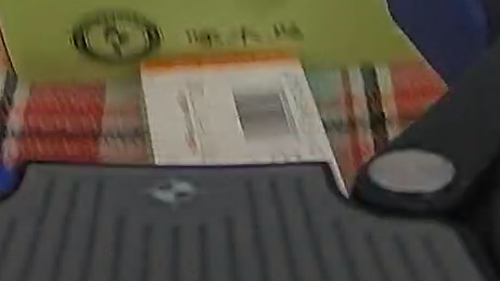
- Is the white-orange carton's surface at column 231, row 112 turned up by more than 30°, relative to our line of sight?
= yes
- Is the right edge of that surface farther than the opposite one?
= yes
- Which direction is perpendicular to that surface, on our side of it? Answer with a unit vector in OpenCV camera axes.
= [0.14, -0.59, -0.79]
